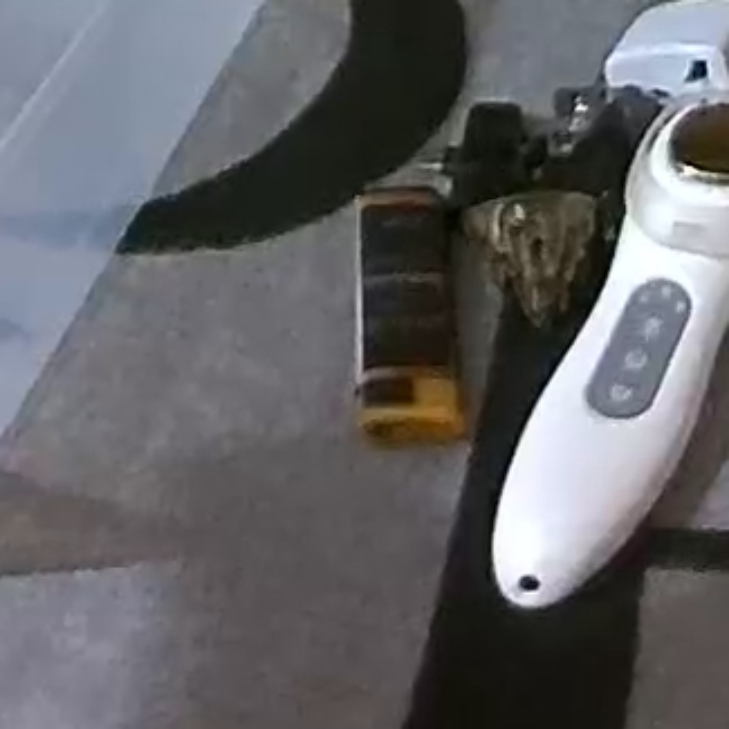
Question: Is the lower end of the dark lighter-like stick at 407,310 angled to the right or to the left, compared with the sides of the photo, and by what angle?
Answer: 2 degrees to the right.

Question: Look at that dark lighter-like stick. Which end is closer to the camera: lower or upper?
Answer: The lower end.

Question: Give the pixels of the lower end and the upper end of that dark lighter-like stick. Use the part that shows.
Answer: 412,444 and 403,174

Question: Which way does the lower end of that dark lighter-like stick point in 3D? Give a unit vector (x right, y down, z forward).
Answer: (-0.01, 0.79, -0.61)

